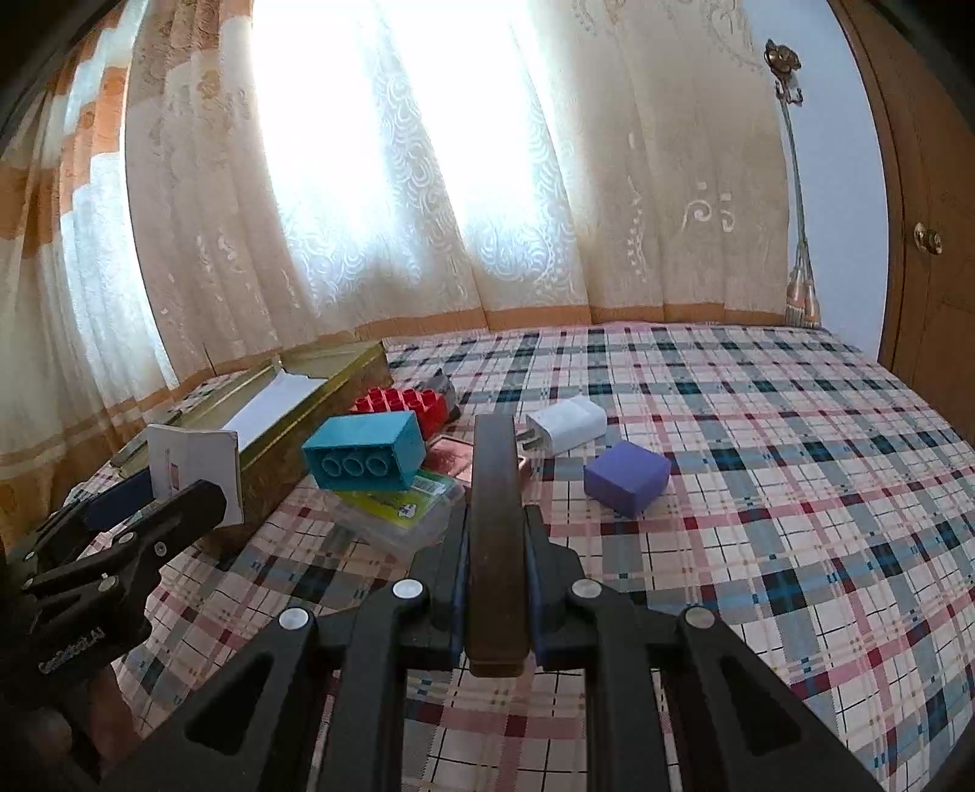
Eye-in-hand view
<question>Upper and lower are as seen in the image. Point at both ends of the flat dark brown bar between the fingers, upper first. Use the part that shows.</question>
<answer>(497,412) and (494,677)</answer>
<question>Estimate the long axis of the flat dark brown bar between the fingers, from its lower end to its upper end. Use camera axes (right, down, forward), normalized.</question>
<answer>[0.03, -0.47, 0.88]</answer>
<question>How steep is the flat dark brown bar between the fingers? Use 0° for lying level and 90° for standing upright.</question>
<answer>2 degrees</answer>
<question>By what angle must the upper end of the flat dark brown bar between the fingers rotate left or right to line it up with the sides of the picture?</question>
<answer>turn it 1 degree left</answer>
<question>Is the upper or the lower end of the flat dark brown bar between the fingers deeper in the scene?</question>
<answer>the upper end</answer>
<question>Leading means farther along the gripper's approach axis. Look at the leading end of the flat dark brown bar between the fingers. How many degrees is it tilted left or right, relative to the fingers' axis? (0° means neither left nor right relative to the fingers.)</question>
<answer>1 degree right</answer>
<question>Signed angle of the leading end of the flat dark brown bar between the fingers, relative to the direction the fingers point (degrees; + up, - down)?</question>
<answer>17</answer>
